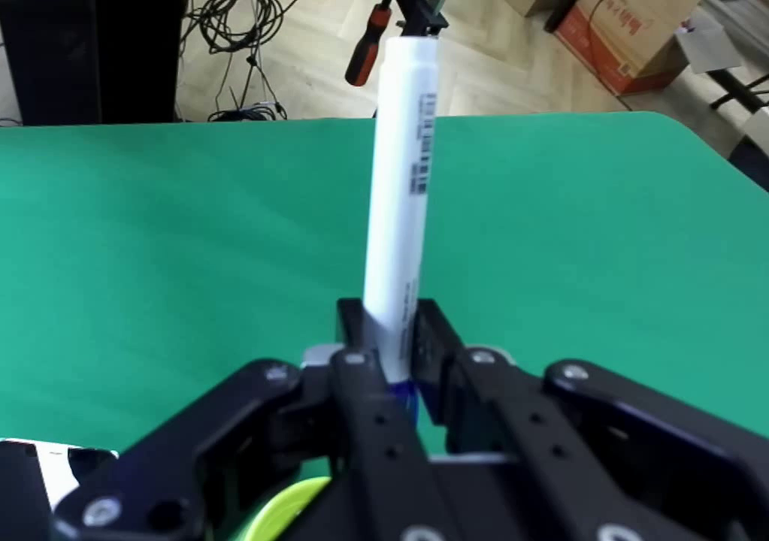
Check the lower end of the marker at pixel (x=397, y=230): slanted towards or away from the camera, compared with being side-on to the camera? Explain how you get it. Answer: Ends: lower (x=383, y=413); upper (x=411, y=37)
Axis, upper to lower (right, down, forward): (-0.06, 0.95, 0.29)
Result: Away
